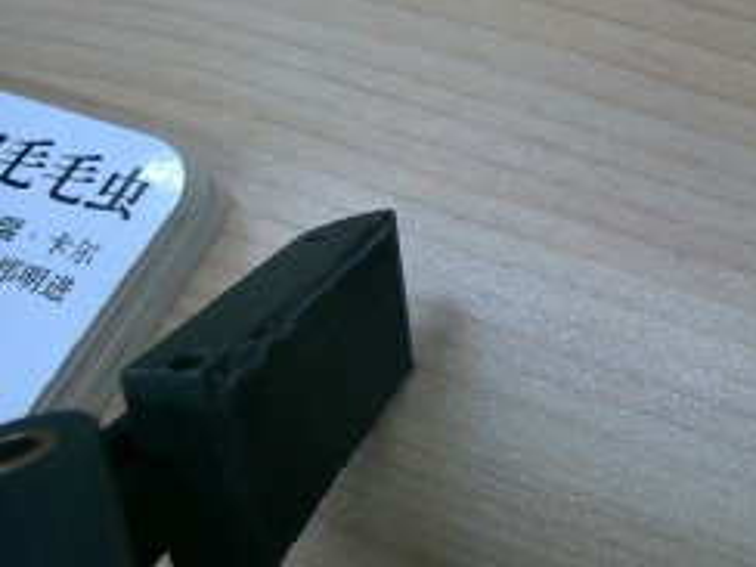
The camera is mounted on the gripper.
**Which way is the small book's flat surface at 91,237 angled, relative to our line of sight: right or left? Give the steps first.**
Normal (right, down, forward): x=-0.33, y=-0.34, z=-0.88
Result: left

